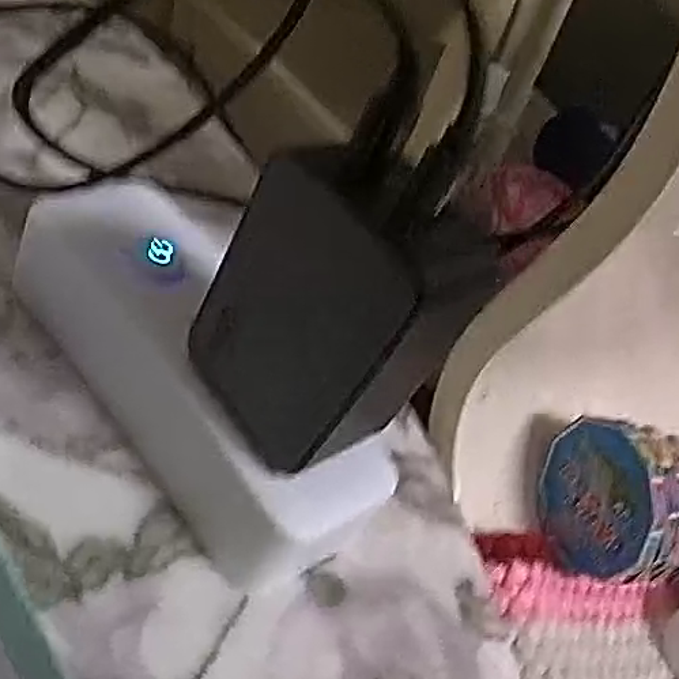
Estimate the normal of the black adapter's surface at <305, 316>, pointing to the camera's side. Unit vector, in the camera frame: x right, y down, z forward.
x=-0.58, y=0.25, z=-0.77
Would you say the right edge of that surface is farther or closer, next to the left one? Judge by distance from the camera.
Closer
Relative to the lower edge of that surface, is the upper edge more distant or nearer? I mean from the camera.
Nearer
